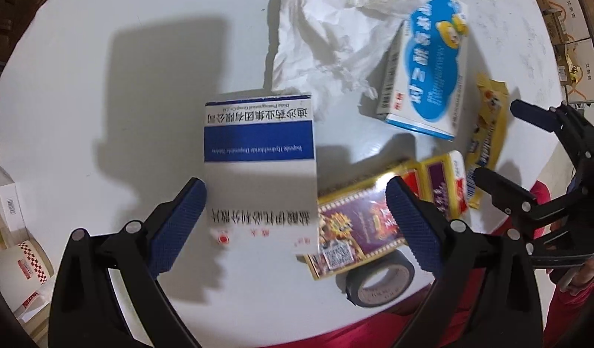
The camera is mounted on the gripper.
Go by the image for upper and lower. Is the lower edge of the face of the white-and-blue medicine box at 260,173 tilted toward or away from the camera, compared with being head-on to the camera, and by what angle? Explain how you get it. Normal (right, down, forward): (-0.01, 0.04, -1.00)
Result: away by 2°
